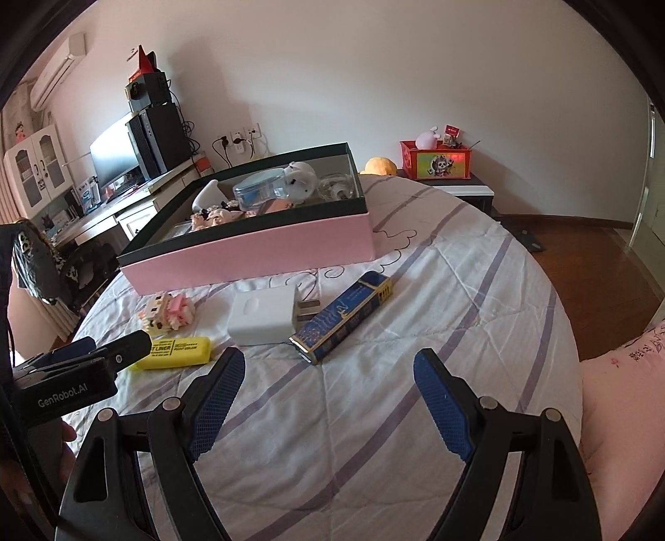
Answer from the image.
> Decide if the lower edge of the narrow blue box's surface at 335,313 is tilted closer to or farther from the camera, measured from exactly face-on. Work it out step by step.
Normal (right, down, forward): (-0.19, -0.75, -0.64)
Result: closer
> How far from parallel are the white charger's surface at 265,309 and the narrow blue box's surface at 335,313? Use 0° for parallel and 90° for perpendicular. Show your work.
Normal (right, down, forward): (-0.16, -0.74, -0.65)
Other normal: (-0.19, -0.75, -0.64)
Result: 2°
